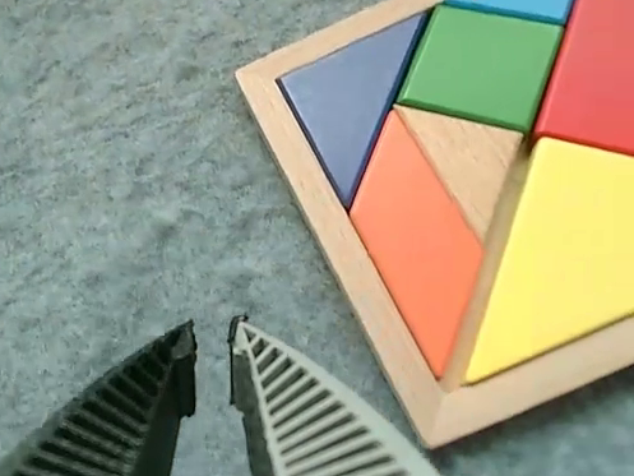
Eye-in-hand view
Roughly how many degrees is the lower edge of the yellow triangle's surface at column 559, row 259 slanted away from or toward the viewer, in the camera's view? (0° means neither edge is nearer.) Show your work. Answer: Normal (right, down, forward): (-0.05, -0.33, -0.94)
Result: Toward by 18°.
